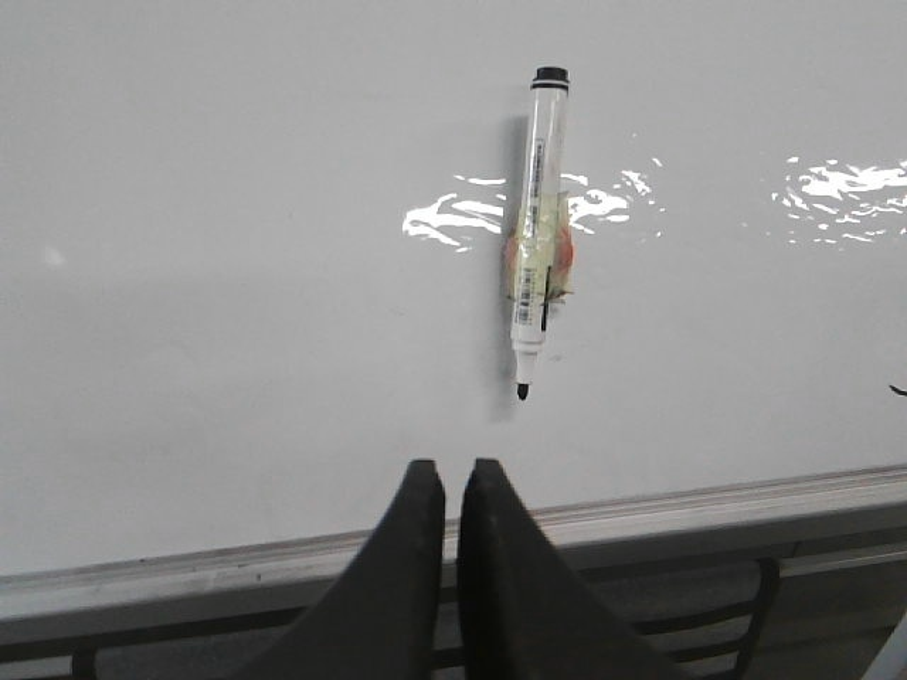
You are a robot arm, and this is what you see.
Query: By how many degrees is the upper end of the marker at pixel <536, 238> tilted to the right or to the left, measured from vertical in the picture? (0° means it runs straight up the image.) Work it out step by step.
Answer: Ends: upper <552, 67>; lower <521, 400>
Result: 5° right.
